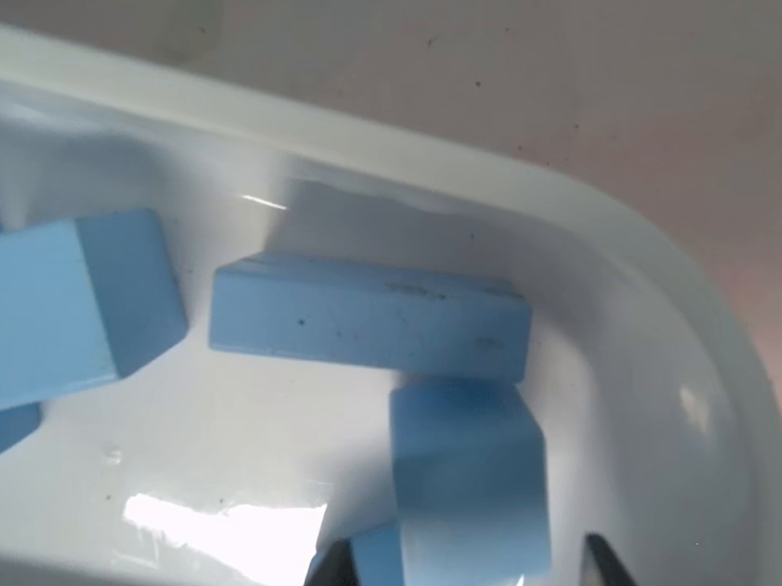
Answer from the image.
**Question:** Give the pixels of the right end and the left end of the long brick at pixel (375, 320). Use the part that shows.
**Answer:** (529, 347) and (211, 291)

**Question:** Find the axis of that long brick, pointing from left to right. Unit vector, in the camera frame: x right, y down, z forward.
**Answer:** (0.98, 0.17, -0.06)

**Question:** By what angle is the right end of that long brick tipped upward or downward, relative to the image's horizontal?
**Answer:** down by 10°

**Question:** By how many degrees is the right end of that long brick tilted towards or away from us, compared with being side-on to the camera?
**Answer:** towards by 5°

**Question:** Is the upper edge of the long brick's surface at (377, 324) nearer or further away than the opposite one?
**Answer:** nearer

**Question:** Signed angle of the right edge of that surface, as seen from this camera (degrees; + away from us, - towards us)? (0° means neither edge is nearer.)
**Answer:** -5

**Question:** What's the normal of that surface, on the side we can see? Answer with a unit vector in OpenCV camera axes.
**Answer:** (-0.06, 0.16, -0.99)

